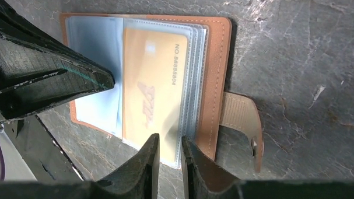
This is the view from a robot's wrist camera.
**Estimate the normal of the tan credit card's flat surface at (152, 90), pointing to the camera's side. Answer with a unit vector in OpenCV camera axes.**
(-0.58, 0.21, -0.79)

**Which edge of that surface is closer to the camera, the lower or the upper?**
The upper edge

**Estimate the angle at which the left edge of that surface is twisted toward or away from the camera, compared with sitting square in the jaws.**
Away from the camera by 37 degrees

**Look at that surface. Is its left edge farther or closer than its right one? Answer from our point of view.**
Farther

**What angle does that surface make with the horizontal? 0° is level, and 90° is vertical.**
2 degrees

